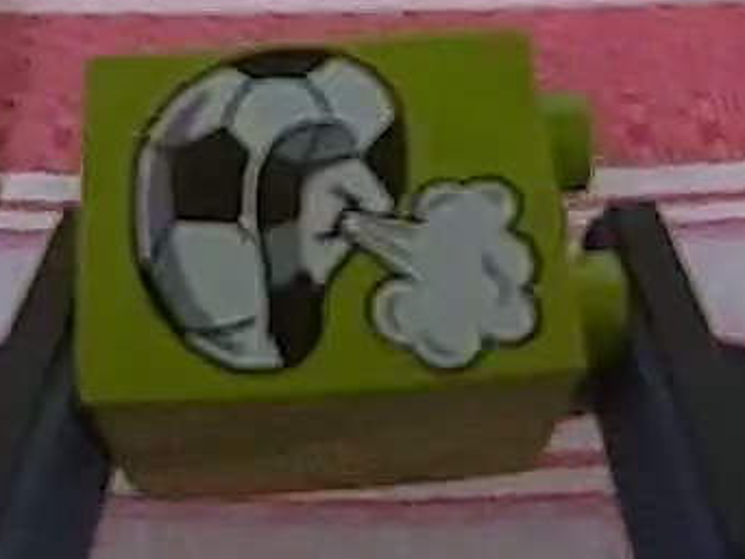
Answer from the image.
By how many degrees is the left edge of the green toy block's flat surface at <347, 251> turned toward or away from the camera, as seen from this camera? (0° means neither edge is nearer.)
toward by 1°

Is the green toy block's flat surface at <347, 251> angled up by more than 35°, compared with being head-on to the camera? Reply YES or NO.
NO

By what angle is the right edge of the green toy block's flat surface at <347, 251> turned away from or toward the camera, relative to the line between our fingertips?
0°

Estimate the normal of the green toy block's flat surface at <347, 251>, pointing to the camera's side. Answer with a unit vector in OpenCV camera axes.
[0.03, -0.39, -0.92]

